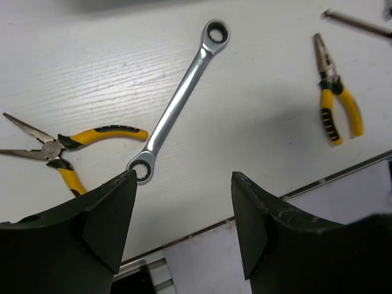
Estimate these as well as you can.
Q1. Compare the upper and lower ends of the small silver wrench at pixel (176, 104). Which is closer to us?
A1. Lower.

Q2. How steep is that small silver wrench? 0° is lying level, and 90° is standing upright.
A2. 0 degrees.

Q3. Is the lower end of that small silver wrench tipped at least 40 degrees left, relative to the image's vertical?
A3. No.

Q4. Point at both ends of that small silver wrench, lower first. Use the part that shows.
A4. (132, 180) and (224, 22)

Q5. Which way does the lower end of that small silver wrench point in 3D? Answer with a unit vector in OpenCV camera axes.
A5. (-0.48, 0.87, -0.15)

